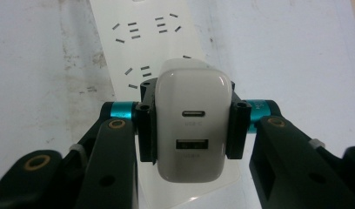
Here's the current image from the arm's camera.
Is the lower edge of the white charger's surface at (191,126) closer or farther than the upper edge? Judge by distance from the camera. farther
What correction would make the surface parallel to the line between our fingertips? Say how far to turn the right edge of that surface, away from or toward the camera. 0 degrees
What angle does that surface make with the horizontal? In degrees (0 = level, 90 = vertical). 25 degrees
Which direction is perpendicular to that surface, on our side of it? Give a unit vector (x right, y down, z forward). (0.04, 0.27, -0.96)
